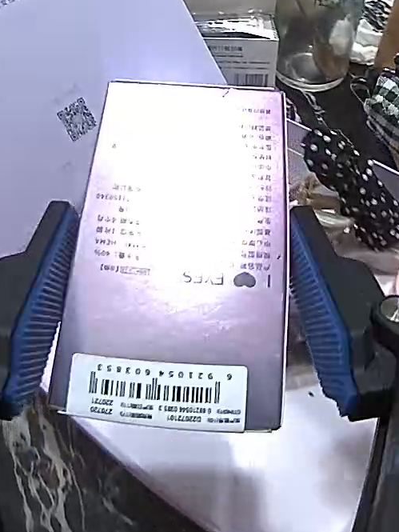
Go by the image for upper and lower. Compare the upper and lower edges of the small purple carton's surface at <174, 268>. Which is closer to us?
Lower
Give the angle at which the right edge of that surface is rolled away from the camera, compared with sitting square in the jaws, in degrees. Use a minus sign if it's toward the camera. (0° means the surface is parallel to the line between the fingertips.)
-1
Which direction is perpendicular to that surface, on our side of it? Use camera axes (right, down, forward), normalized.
[0.04, -0.25, -0.97]
